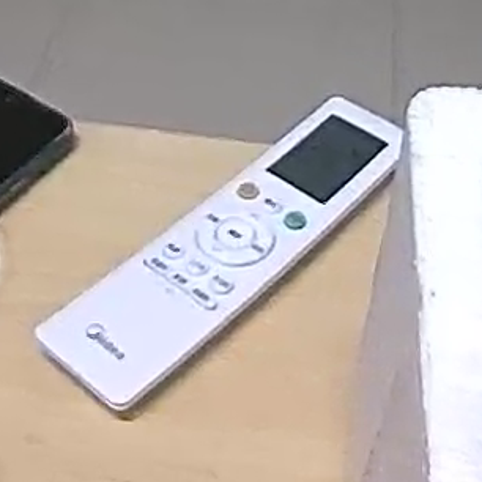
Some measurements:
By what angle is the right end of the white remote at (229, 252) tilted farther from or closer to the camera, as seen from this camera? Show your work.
Ends: right (383, 112); left (67, 383)
Axis, left to right (right, down, forward): (0.65, -0.59, 0.48)
Result: 29 degrees farther
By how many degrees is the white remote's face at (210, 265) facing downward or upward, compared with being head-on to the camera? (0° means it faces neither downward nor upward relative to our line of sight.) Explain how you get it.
Normal (right, down, forward): (0.04, -0.60, -0.80)
Result: 36 degrees up
